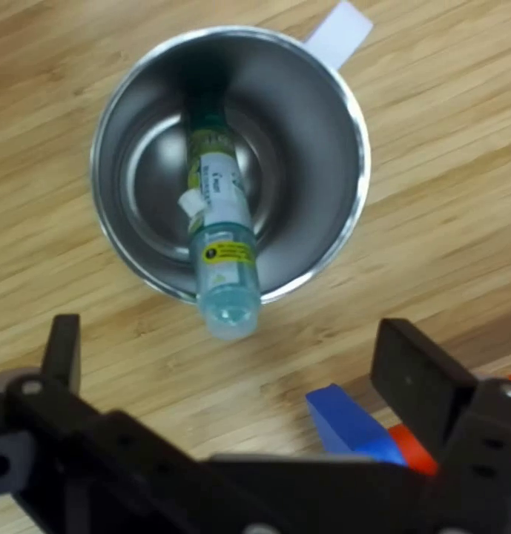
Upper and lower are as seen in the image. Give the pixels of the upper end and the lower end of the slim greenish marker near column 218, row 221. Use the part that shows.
column 205, row 98 and column 231, row 340
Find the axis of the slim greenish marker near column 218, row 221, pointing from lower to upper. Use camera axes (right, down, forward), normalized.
[-0.12, -0.70, 0.70]
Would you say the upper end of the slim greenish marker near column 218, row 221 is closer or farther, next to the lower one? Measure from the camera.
Farther.
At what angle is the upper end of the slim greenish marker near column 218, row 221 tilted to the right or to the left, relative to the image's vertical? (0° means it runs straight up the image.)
6 degrees left.
